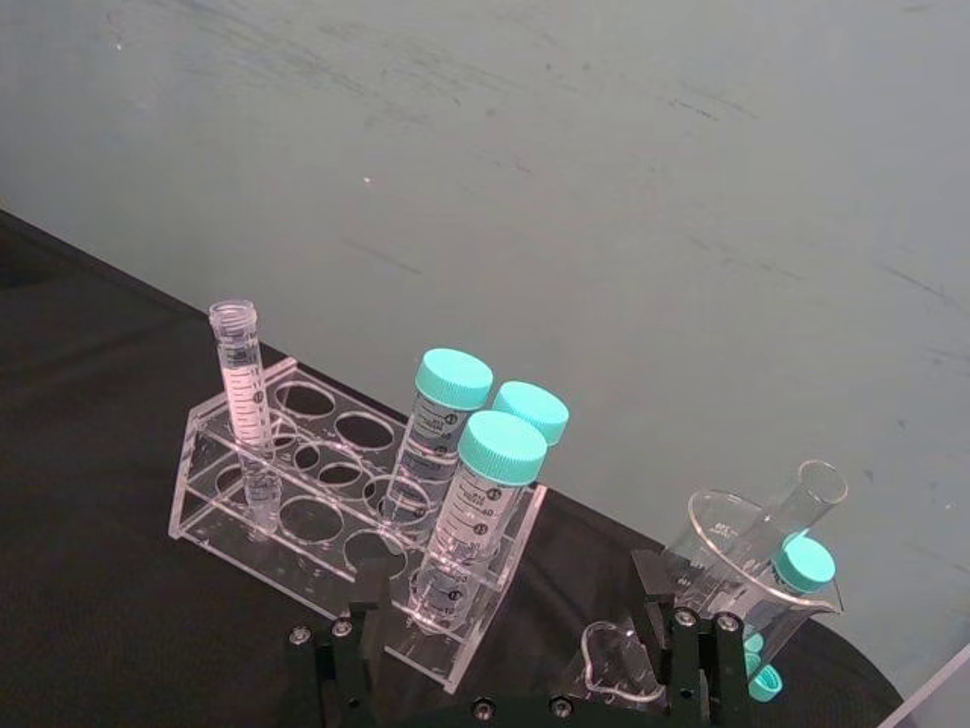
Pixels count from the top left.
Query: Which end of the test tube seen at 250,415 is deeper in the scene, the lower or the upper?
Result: Lower
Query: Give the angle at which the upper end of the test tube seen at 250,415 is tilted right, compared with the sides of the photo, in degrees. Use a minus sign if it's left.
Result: -9
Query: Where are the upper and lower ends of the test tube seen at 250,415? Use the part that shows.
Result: 232,300 and 269,531
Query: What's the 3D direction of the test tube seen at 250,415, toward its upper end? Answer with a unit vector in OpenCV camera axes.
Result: x=0.00, y=-0.94, z=-0.35
